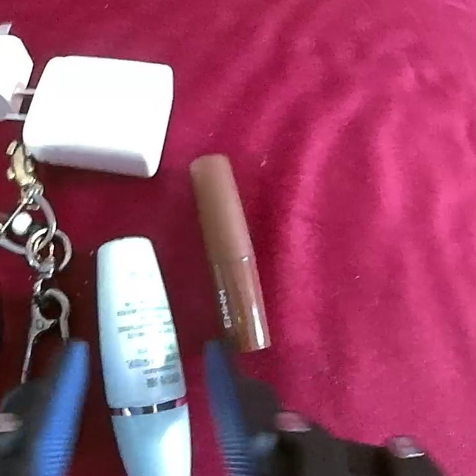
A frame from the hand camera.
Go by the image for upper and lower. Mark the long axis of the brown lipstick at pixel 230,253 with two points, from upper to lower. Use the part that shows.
207,155 and 250,351
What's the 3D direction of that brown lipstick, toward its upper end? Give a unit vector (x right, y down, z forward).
[-0.22, -0.96, 0.19]
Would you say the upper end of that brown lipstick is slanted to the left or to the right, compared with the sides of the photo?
Left.
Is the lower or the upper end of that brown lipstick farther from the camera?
Upper.
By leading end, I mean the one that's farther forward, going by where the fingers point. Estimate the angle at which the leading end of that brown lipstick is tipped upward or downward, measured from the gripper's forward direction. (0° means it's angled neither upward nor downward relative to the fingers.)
63° up.
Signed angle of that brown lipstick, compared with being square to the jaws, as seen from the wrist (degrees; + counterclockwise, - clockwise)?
11
